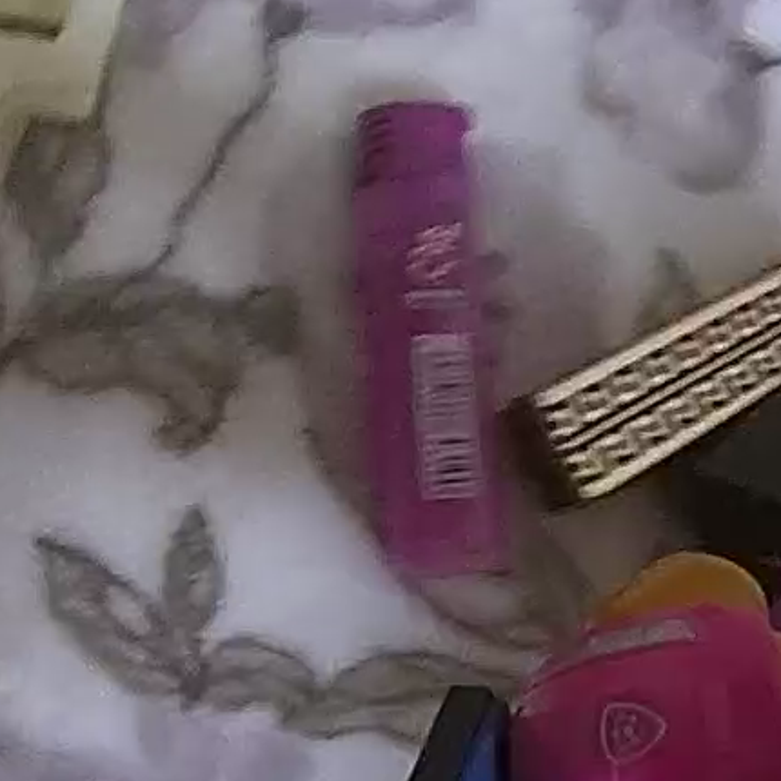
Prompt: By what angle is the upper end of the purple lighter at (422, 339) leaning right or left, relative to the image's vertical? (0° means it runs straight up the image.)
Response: left by 5 degrees

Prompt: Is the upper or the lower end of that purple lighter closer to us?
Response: lower

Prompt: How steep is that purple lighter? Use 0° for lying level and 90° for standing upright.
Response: 1 degree

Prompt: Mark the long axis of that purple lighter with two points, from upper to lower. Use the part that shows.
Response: (406, 101) and (445, 576)

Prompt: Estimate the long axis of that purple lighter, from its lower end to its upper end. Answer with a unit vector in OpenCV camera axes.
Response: (-0.08, -0.98, 0.18)

